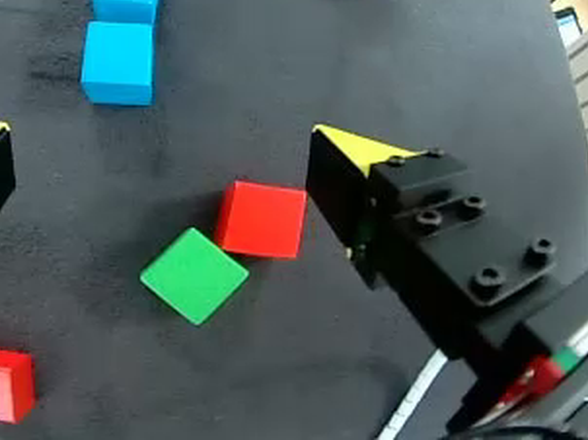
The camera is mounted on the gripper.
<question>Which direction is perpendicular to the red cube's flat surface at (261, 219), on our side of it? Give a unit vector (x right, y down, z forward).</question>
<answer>x=0.32, y=-0.04, z=-0.95</answer>
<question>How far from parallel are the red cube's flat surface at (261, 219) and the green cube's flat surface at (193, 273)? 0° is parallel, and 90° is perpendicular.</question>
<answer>2°</answer>
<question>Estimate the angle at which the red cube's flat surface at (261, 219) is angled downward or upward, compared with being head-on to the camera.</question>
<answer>up by 2°</answer>
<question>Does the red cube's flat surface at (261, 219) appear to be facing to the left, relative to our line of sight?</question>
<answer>nope</answer>
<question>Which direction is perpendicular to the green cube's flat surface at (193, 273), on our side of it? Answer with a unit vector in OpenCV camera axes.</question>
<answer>x=0.33, y=-0.07, z=-0.94</answer>
